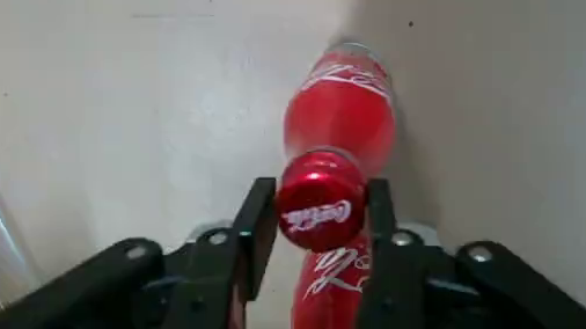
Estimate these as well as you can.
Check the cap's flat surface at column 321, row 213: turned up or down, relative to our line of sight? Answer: down
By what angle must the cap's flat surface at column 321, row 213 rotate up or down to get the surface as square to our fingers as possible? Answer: 0 degrees
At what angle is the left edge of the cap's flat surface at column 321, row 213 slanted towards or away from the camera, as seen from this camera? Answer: 9 degrees away from the camera
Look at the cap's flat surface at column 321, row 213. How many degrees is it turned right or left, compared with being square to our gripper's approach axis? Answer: 4 degrees left
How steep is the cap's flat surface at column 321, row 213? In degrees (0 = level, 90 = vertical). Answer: 4 degrees
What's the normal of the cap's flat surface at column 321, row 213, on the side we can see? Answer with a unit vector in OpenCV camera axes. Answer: x=-0.20, y=0.35, z=-0.91
